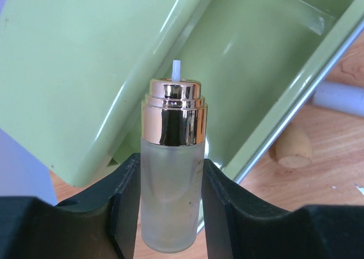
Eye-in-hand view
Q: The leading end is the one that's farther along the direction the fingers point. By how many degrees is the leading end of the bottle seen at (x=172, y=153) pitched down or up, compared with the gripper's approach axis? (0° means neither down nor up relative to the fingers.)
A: Up by 49 deg.
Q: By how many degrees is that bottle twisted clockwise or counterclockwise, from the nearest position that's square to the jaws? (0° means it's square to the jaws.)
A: Clockwise by 5 deg.
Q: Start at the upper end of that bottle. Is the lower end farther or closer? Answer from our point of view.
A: Farther.
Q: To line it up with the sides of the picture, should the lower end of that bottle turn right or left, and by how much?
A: Turn it right by 5 deg.
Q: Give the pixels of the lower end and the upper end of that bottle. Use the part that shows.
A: (x=164, y=252) and (x=180, y=60)
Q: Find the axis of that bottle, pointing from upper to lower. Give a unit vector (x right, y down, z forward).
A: [-0.08, 0.99, 0.14]
